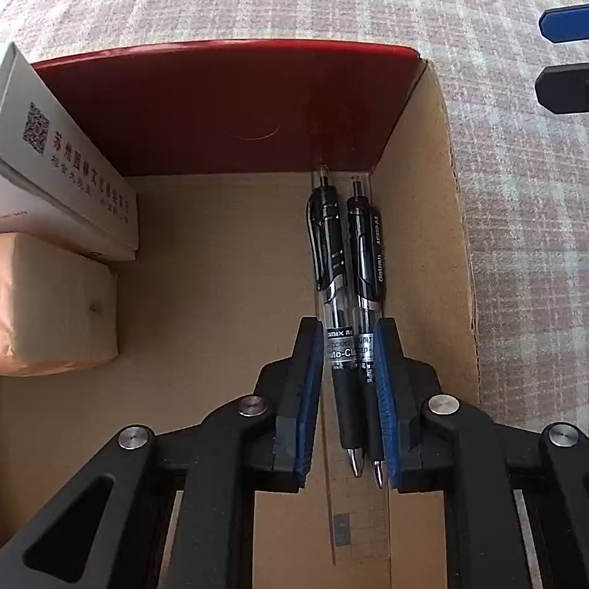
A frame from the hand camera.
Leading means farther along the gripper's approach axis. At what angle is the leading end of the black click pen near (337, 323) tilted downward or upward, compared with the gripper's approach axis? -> 61° up.
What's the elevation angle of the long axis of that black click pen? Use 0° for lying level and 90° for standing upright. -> 1°.
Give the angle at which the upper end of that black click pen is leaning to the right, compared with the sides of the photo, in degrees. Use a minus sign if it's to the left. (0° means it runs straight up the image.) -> -8
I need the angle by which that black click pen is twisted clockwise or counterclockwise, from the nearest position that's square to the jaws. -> 9° CCW.
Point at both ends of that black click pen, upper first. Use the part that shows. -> (317, 168) and (360, 476)
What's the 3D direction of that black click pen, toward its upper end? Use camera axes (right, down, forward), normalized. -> (-0.12, -0.99, 0.09)
